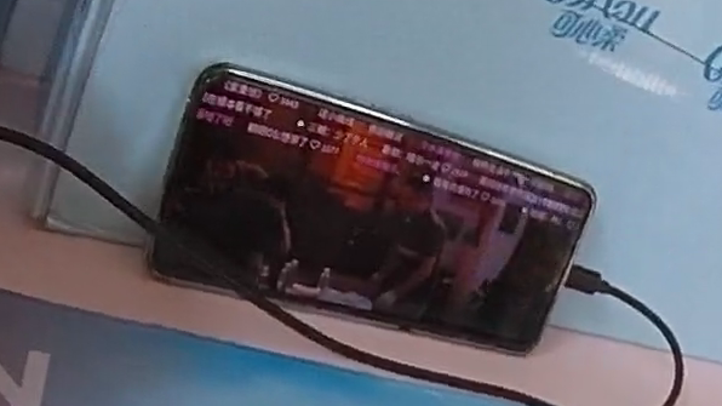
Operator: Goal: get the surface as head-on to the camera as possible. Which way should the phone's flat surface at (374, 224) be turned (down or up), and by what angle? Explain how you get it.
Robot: Normal (right, down, forward): x=0.29, y=0.21, z=-0.93
Result: Turn it up by 14 deg.
